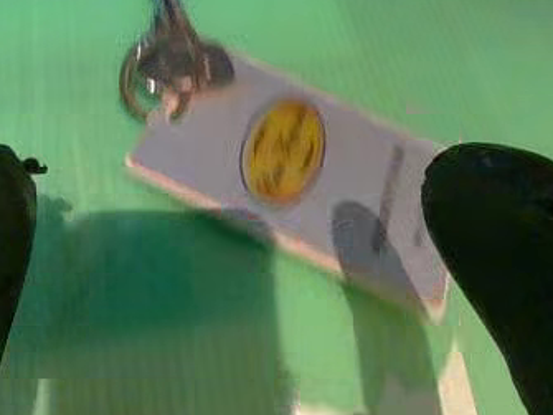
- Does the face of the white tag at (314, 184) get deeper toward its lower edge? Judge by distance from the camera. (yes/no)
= No
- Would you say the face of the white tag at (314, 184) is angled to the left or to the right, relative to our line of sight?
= Right
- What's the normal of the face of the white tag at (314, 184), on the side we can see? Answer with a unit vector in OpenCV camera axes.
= (0.29, -0.43, -0.86)
